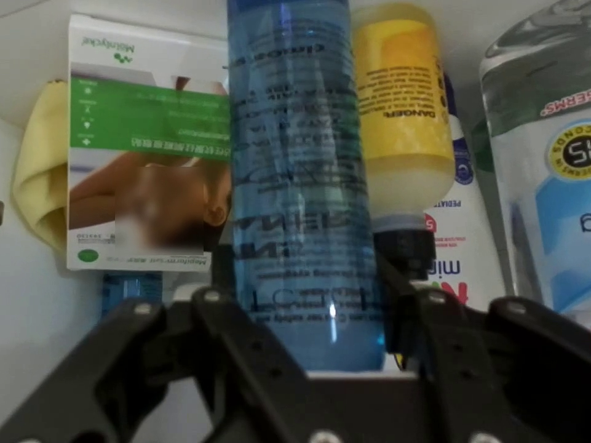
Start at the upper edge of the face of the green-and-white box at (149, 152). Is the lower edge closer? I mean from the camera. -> Nope
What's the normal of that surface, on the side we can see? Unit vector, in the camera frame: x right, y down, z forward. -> (0.28, 0.72, -0.64)
